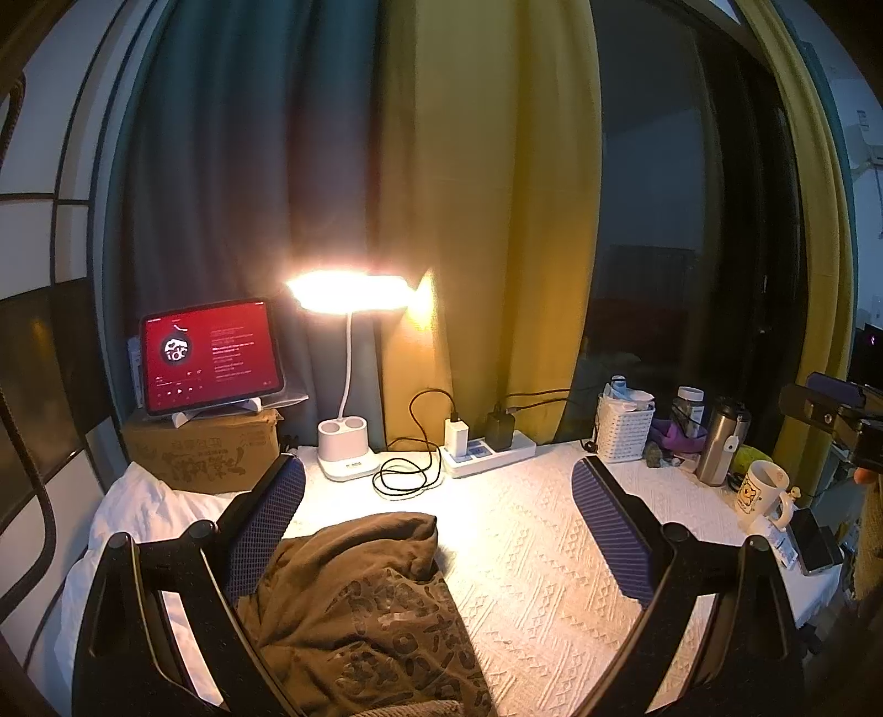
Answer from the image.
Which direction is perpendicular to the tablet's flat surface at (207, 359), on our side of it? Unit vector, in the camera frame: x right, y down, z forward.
x=0.48, y=-0.33, z=-0.81
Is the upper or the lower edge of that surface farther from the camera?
Upper.
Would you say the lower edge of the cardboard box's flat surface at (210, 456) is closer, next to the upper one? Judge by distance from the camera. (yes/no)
No.
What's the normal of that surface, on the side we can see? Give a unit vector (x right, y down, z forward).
x=0.48, y=0.29, z=-0.83
